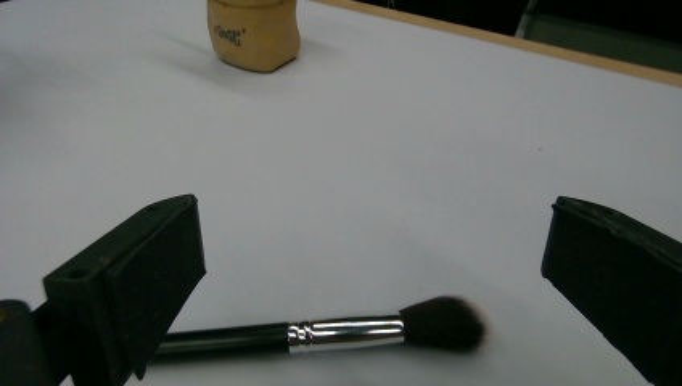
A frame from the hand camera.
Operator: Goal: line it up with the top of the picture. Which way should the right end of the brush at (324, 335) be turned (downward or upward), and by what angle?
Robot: Turn it downward by 5 deg
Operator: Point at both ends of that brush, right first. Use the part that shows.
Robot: (483, 321) and (157, 347)
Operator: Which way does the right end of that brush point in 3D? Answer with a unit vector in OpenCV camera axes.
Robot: [1.00, -0.07, 0.03]
